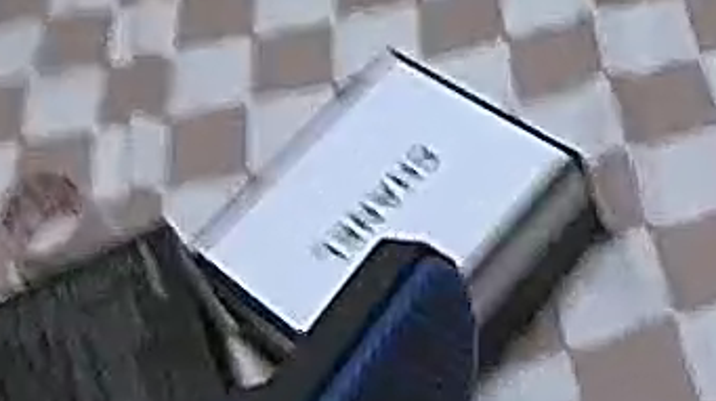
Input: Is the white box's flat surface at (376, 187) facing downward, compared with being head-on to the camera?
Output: nope
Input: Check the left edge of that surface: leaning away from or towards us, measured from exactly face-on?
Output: away from us
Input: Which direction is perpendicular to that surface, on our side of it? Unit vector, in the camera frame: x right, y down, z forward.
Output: [-0.30, -0.59, -0.75]
